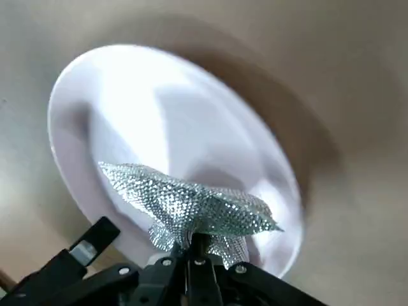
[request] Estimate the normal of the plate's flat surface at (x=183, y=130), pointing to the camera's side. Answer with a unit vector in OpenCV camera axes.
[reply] [-0.45, 0.48, -0.75]
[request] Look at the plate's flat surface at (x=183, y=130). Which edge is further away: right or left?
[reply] Left
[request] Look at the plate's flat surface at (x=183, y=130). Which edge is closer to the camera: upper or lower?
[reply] Upper
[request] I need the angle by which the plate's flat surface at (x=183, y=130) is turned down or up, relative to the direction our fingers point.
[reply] Down by 26 deg
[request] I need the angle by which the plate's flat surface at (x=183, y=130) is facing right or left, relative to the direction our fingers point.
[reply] Left by 29 deg
